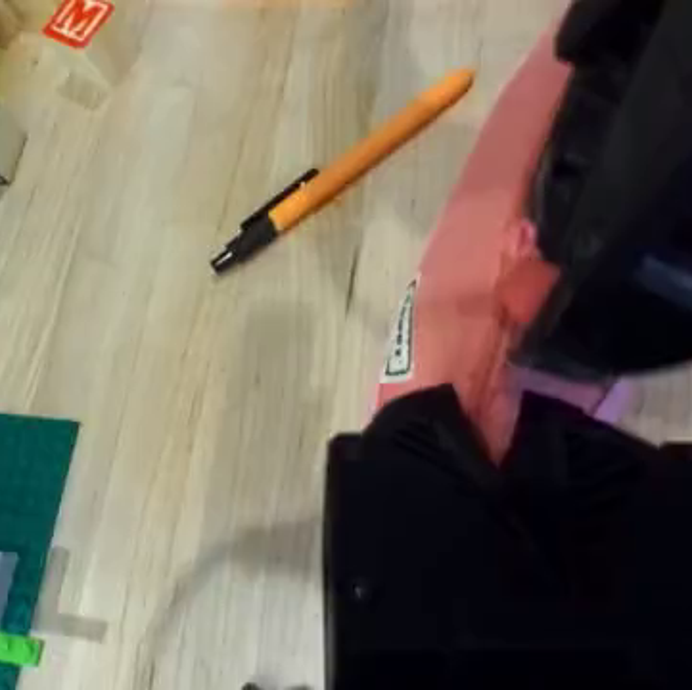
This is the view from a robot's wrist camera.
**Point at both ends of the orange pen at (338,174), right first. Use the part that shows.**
(475,75) and (211,266)

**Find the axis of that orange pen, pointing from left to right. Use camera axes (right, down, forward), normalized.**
x=0.80, y=-0.59, z=0.09

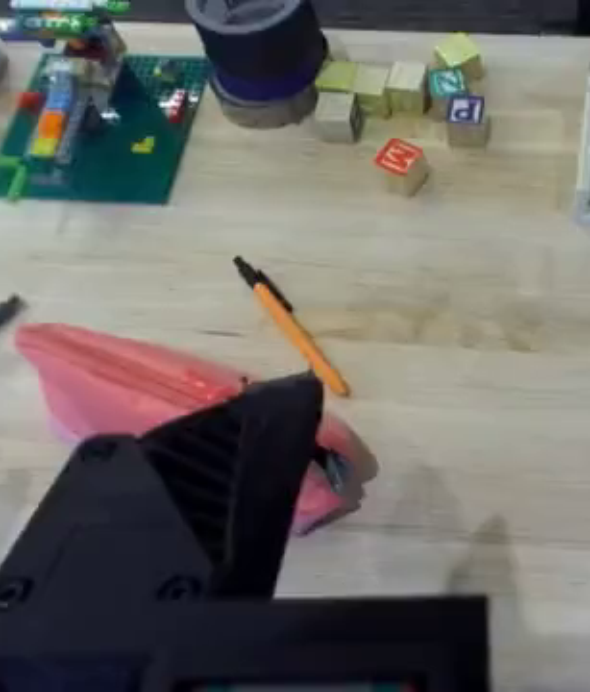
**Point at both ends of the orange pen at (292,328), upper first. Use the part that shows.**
(238,256) and (344,397)

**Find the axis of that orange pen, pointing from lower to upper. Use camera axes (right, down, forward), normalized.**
x=-0.51, y=-0.72, z=0.47

